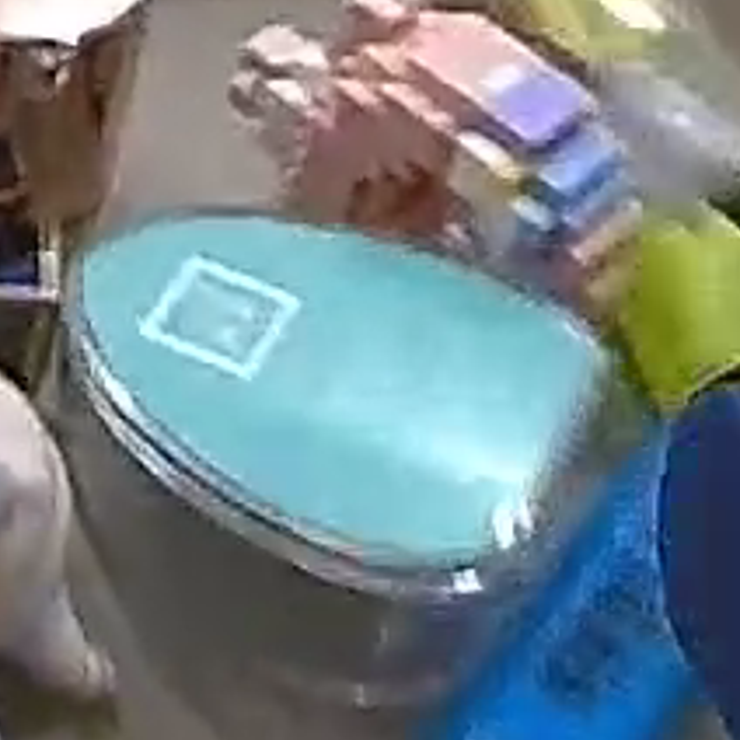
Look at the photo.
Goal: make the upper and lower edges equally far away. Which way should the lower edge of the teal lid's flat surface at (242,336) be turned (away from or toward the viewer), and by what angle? Turn it away from the viewer by 40°
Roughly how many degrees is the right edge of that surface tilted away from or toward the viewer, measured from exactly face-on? Away by 6°
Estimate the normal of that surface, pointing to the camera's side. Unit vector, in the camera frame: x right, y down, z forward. [0.12, -0.63, -0.77]
